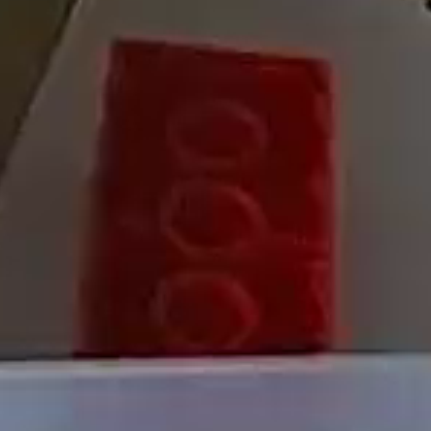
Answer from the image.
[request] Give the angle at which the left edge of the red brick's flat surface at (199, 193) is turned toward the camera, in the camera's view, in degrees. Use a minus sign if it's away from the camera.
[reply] 3
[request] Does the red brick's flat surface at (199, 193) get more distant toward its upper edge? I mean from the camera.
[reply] Yes.
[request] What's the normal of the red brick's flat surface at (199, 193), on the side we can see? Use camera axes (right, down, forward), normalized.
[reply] (0.05, -0.70, -0.71)
